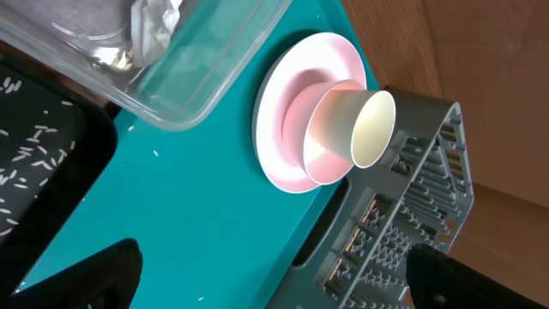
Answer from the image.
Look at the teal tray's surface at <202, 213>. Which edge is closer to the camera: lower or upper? the upper edge
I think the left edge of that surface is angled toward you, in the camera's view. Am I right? yes
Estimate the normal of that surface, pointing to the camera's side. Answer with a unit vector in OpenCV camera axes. [0.65, 0.32, -0.70]
